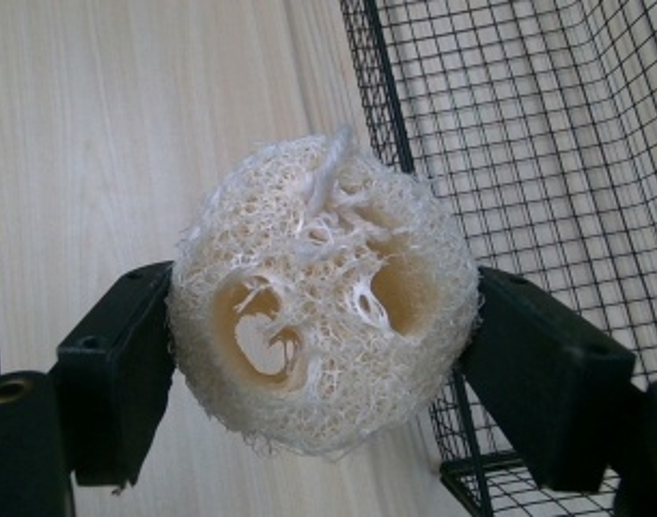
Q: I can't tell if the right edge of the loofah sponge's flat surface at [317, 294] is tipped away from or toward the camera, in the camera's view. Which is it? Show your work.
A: Normal (right, down, forward): [0.18, -0.04, -0.98]
Result: Away
